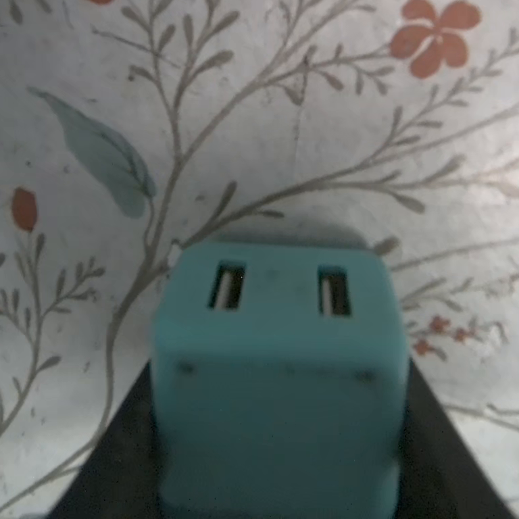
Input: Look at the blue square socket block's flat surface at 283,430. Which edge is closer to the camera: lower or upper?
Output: The upper edge
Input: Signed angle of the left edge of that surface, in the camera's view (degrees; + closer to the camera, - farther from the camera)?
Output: -2
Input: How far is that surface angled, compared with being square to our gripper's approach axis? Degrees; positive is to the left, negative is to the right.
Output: 3
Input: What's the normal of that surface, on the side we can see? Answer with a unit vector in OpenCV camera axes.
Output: (-0.07, 0.49, -0.87)
